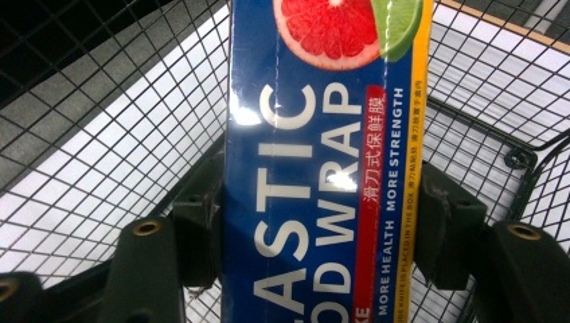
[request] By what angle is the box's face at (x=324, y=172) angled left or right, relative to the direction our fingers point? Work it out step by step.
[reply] Normal (right, down, forward): [-0.01, 0.02, -1.00]
Fingers: [-0.01, -0.31, 0.95]
Result: 1 deg left.
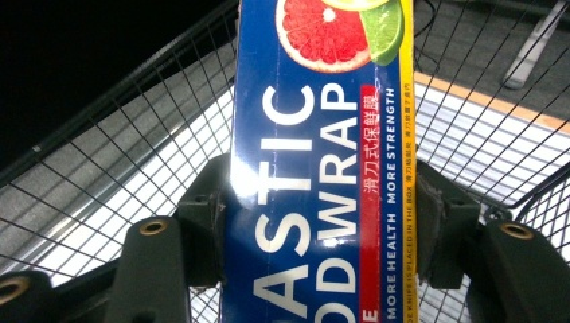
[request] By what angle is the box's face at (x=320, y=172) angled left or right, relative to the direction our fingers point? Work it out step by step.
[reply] Normal (right, down, forward): [-0.03, -0.15, -0.99]
Fingers: [-0.01, -0.31, 0.95]
Result: 2 deg left.
